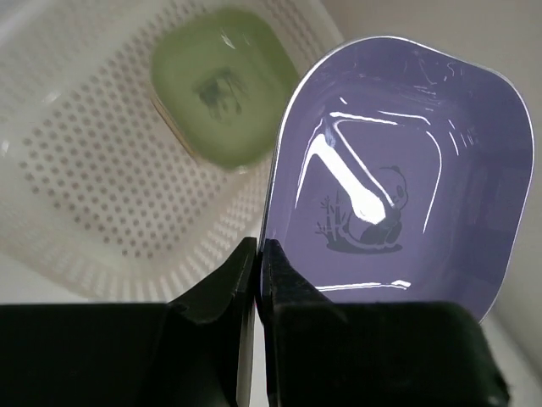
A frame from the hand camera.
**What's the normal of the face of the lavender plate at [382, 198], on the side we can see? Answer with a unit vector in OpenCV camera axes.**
x=0.21, y=0.06, z=-0.97

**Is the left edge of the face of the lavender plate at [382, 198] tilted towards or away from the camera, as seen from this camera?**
Towards the camera.

